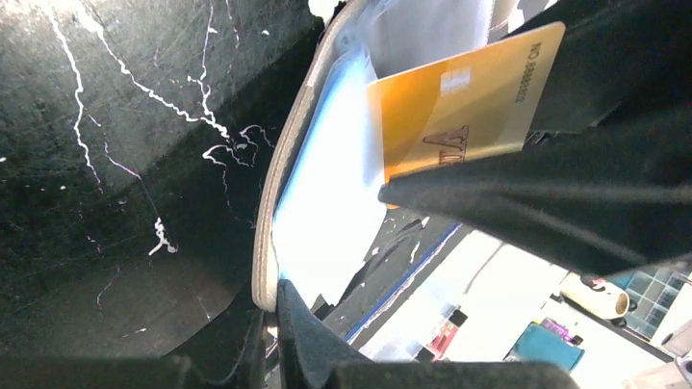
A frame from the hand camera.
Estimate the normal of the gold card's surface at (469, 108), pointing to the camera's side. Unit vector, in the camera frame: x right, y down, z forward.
x=0.14, y=0.75, z=-0.65
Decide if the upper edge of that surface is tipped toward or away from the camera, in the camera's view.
toward the camera
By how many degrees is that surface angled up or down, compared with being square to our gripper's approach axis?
4° down
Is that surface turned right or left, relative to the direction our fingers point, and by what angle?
2° right
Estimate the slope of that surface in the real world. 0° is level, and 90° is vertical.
41°
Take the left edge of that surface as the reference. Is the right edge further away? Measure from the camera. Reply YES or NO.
YES
